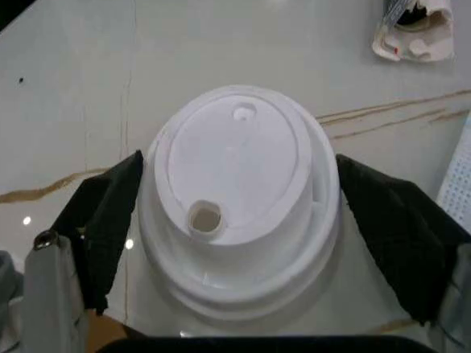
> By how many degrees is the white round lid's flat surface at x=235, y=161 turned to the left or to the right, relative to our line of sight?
7° to the left
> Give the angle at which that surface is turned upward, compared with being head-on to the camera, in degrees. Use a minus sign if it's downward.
38
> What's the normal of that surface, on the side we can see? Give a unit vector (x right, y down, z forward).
x=-0.09, y=-0.57, z=-0.81
